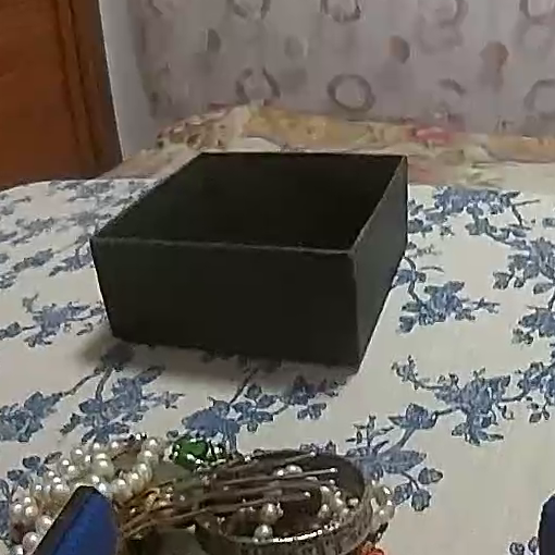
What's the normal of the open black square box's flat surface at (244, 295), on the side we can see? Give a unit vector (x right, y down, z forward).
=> [-0.33, 0.49, -0.81]
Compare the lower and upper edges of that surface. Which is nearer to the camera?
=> Upper
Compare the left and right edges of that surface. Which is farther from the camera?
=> Left
